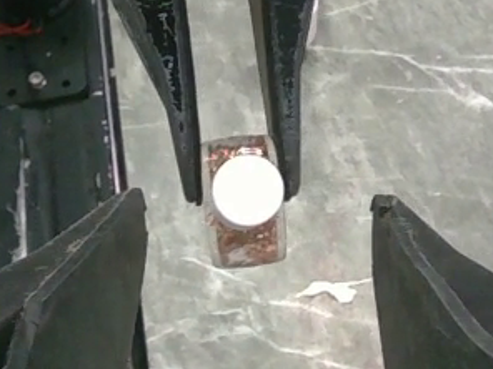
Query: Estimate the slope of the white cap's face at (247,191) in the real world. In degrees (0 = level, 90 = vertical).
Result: 9°
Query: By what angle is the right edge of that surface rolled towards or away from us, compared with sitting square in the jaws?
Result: 1° away from us
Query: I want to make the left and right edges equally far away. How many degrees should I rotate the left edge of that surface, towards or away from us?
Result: Turn it 2° towards us
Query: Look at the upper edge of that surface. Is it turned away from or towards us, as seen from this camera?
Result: Away from us
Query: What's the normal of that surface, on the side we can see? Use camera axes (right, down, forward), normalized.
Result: (-0.03, -0.24, -0.97)
